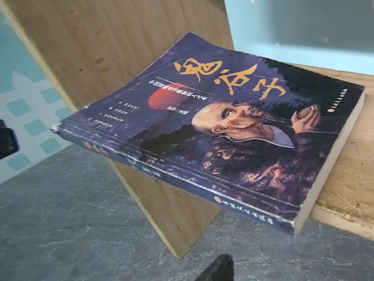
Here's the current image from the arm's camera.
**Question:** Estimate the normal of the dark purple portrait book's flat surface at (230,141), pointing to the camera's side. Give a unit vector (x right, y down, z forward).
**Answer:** [-0.32, -0.77, -0.55]

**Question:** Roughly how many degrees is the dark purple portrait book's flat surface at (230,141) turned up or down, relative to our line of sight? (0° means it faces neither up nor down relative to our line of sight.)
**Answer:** 52° up

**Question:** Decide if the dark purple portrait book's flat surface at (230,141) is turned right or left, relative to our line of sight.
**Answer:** left

